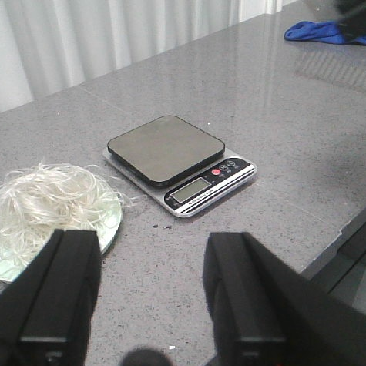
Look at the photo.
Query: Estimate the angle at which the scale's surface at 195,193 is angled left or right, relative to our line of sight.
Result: 5 degrees right
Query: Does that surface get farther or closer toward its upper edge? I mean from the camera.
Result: Farther
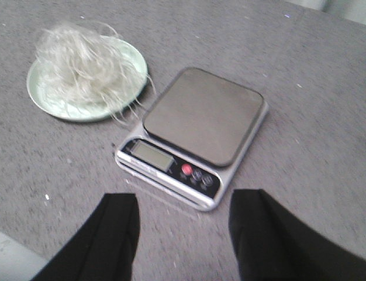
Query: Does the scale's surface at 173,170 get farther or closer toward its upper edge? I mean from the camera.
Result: Farther
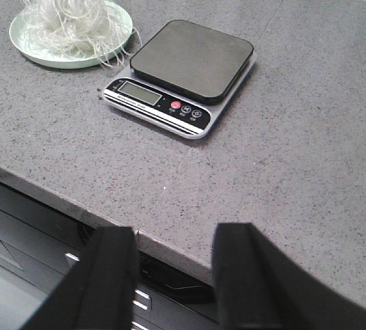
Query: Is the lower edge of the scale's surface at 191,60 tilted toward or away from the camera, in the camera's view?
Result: Toward the camera
